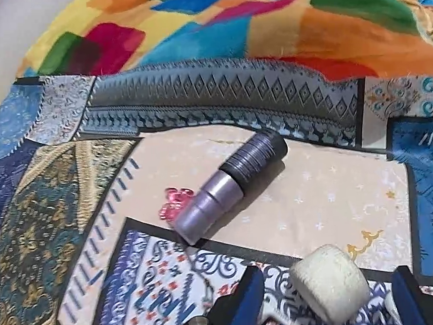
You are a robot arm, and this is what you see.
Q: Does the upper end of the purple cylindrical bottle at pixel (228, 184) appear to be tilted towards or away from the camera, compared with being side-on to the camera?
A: Away
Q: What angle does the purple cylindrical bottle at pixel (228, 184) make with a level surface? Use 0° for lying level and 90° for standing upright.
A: 11 degrees
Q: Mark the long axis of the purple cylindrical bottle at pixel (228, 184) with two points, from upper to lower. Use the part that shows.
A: (278, 133) and (182, 237)
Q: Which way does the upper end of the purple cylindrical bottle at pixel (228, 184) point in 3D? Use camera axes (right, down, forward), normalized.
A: [0.70, -0.69, 0.21]
